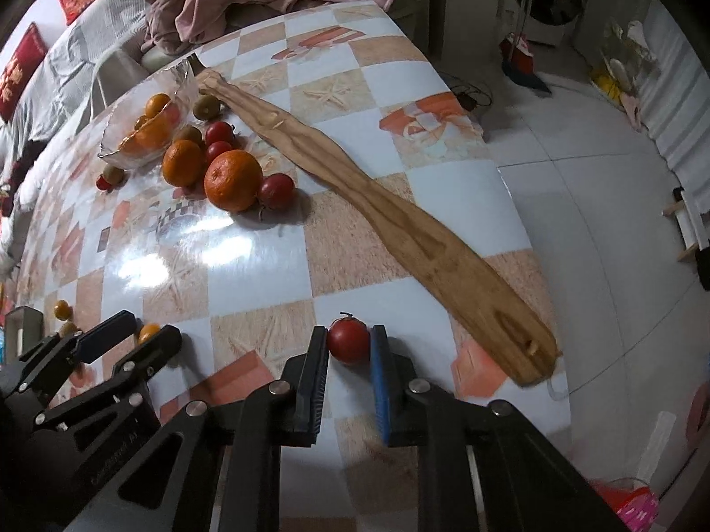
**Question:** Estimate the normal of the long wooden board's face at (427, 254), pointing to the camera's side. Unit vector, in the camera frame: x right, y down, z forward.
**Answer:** (-0.10, -0.33, -0.94)

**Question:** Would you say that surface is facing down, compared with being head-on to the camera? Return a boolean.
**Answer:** false

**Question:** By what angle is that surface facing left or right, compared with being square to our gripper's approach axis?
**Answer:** left by 9°

